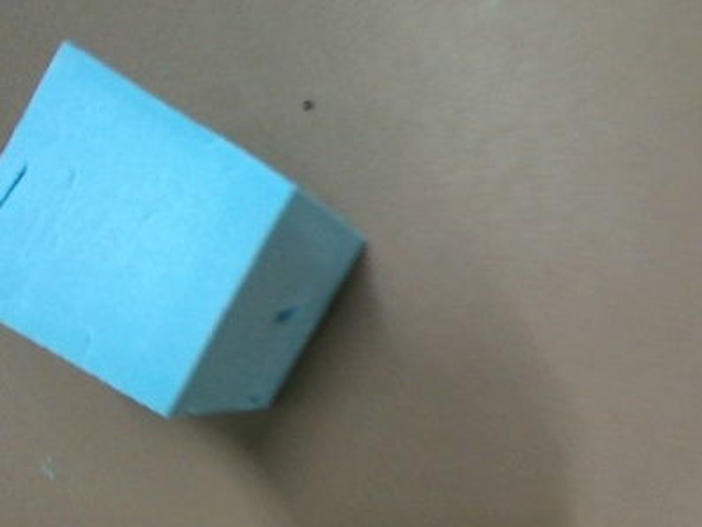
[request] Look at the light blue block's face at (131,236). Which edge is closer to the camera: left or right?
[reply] Right
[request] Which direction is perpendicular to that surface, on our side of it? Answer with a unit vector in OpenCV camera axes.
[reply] [-0.25, -0.15, -0.96]
